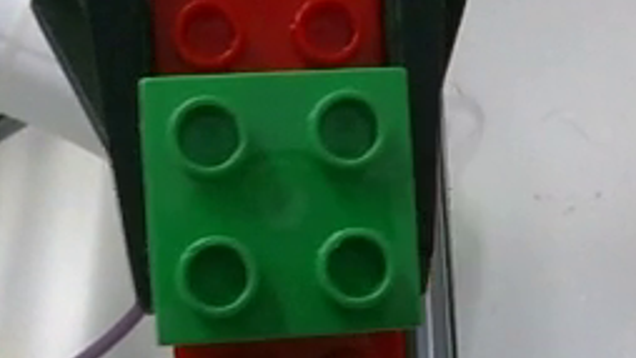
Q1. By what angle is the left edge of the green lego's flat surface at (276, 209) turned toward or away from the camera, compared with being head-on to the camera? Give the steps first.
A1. Normal (right, down, forward): [-0.01, -0.09, -1.00]
Result: 3 degrees away from the camera.

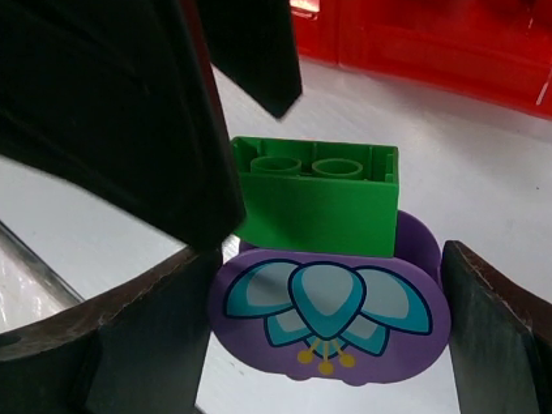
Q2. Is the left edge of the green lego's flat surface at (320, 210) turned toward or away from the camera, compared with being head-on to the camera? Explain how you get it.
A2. Normal (right, down, forward): [-0.25, 0.41, -0.88]
Result: Away from the camera.

